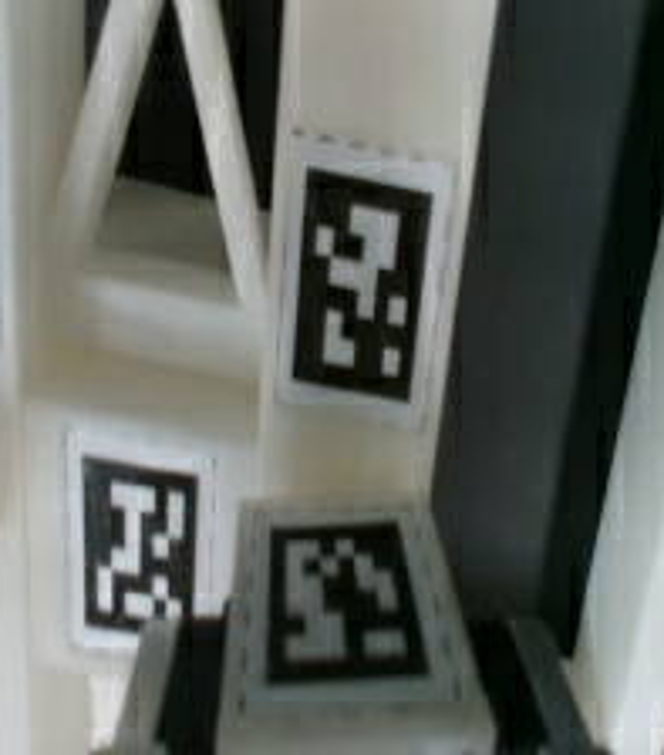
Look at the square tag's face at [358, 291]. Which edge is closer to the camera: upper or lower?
Upper
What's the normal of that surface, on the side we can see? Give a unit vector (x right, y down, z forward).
[0.05, 0.36, -0.93]
